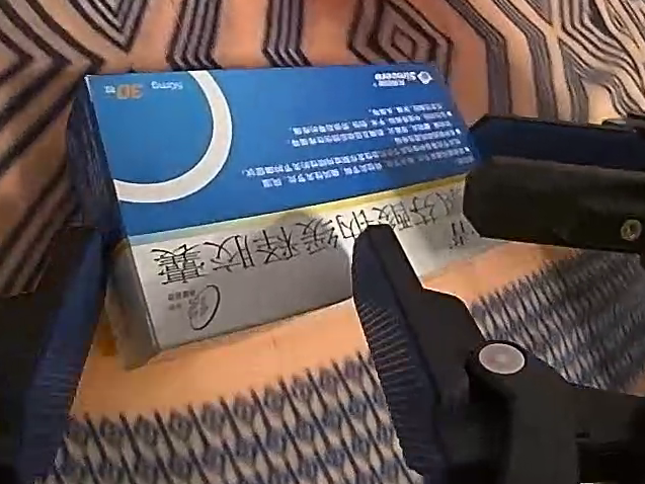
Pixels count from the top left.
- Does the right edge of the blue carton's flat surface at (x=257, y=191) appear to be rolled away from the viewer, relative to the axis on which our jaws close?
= Yes
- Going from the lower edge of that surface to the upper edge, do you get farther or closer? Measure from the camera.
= Farther
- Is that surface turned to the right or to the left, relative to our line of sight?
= Right
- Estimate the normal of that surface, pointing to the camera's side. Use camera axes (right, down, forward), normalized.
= x=0.47, y=-0.30, z=-0.83
